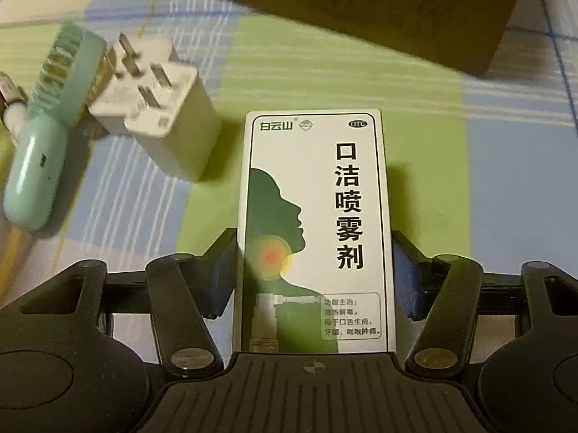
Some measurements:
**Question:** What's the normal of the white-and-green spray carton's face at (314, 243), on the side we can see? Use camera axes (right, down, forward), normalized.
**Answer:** (-0.10, -0.30, -0.95)

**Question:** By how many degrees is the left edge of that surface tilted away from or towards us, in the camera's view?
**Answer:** away by 3°

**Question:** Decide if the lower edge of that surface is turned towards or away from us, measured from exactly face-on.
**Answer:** towards

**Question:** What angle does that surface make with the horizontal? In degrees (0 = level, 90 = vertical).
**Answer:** 2°

